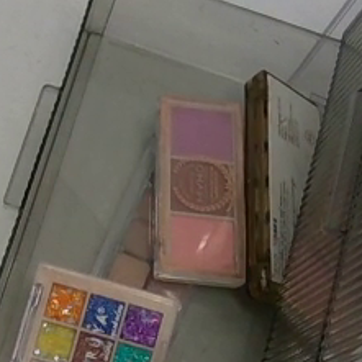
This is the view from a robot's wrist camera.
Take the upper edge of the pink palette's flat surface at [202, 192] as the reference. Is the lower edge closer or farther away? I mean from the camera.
closer
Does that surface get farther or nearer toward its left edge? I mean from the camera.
nearer
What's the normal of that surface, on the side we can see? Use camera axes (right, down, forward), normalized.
x=0.24, y=-0.50, z=-0.83
